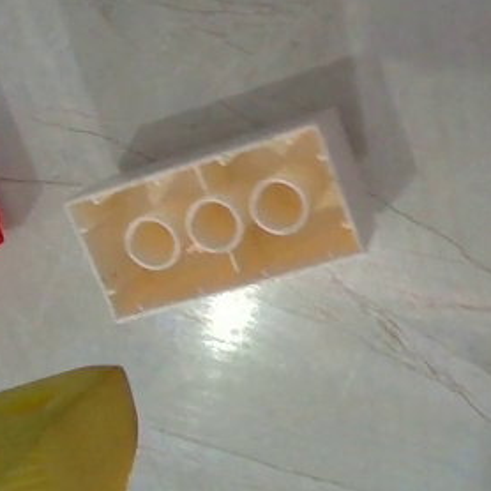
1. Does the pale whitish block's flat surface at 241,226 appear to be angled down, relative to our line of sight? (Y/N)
Y
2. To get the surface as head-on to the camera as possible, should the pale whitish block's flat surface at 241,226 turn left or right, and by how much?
turn it 21° right
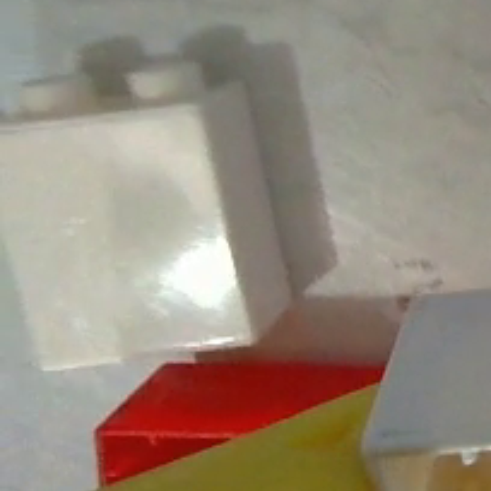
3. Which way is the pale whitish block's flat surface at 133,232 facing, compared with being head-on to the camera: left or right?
left
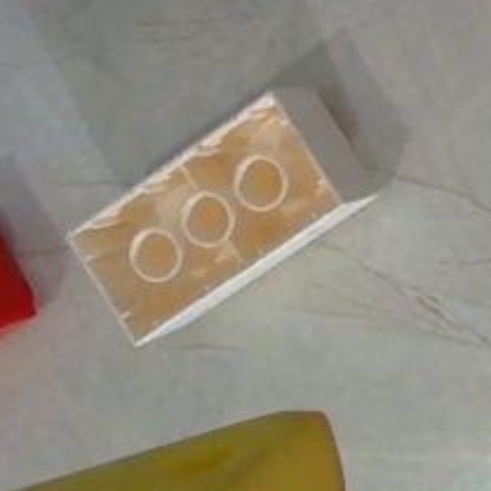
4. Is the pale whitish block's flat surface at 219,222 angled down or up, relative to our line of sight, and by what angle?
7° down
